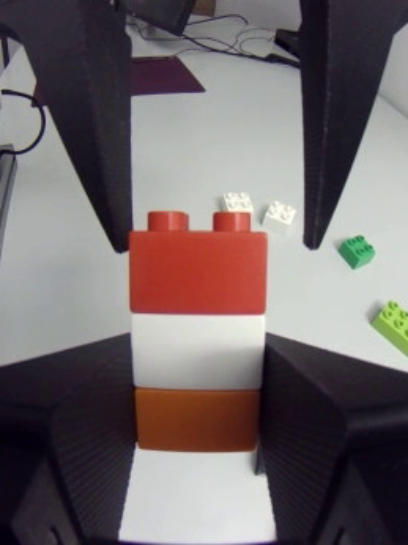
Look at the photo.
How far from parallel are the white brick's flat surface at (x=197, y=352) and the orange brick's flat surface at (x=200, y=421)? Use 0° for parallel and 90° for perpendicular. 3 degrees
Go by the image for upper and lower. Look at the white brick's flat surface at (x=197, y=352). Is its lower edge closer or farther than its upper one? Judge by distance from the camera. Farther
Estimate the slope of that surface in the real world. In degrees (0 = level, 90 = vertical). 45 degrees
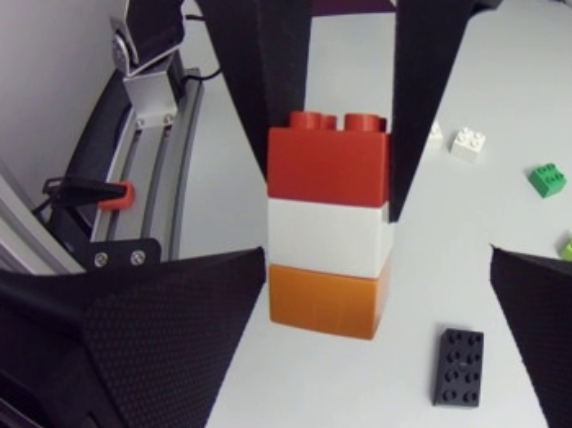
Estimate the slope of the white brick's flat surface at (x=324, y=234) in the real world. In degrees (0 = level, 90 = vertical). 49 degrees
